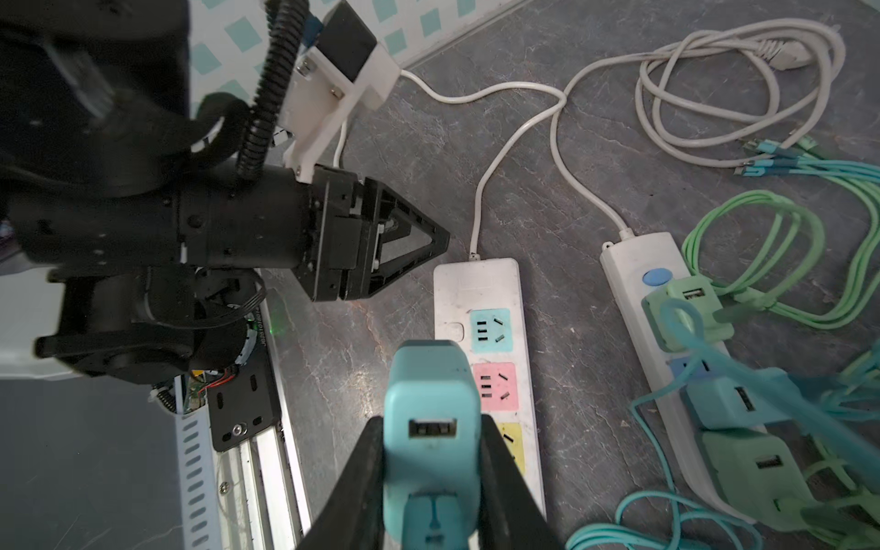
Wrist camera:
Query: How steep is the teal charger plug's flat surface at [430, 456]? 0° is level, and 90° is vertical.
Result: 18 deg
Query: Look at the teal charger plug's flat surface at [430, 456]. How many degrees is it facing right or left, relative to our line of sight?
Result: 0 deg
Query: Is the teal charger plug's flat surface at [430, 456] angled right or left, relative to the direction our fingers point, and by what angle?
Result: 0 deg
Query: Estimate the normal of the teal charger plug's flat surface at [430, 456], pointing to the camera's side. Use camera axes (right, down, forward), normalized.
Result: x=0.04, y=-0.08, z=-1.00
